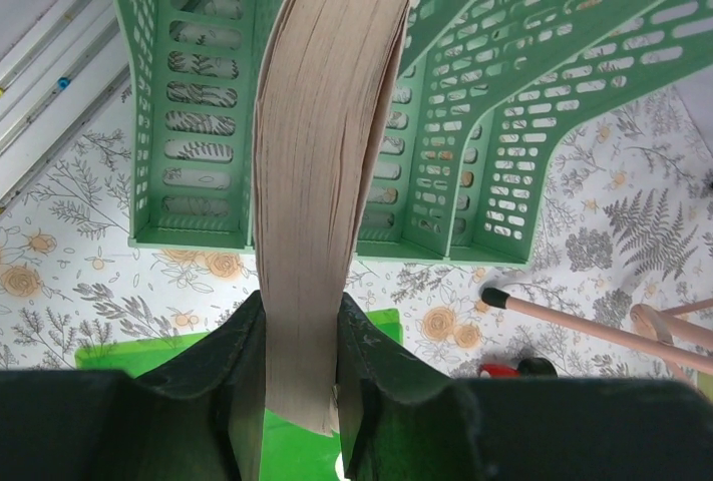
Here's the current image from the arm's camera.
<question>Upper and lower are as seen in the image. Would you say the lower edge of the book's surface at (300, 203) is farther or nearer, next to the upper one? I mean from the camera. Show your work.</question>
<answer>Normal (right, down, forward): (0.07, 0.34, -0.94)
Result: farther</answer>
